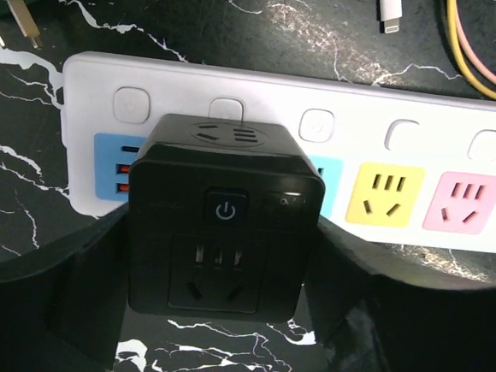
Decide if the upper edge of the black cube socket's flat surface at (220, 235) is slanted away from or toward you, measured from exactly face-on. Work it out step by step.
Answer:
Normal (right, down, forward): [0.09, 0.41, -0.91]
Result: toward
